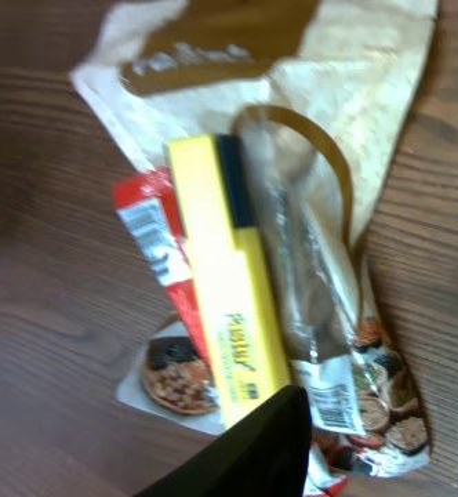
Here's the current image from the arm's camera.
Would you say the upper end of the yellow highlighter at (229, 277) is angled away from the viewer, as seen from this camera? no
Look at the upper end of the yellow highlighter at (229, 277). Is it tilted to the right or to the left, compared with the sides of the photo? to the left
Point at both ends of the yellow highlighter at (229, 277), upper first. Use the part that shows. (200, 136) and (259, 417)
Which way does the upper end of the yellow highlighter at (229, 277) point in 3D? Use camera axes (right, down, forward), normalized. [-0.19, -0.98, -0.07]
